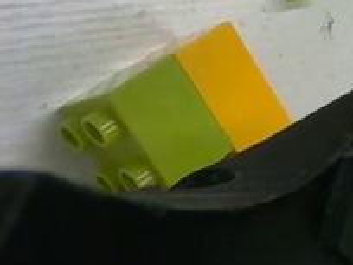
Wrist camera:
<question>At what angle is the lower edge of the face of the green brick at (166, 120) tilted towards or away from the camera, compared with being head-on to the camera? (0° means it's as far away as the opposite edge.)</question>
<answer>towards by 4°</answer>
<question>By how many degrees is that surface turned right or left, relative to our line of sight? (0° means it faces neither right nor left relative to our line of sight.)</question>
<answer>right by 24°</answer>
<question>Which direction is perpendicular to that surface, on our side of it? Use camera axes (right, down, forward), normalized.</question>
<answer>x=0.42, y=-0.06, z=-0.91</answer>
